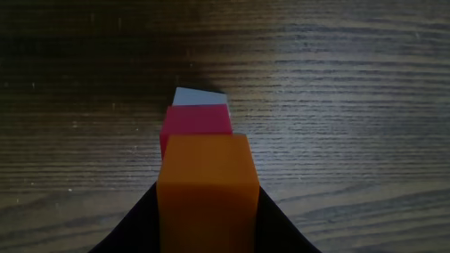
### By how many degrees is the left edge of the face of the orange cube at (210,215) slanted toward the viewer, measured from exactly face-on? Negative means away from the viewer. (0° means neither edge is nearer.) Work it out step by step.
Normal (right, down, forward): [0.07, 0.32, -0.94]
Result: 1

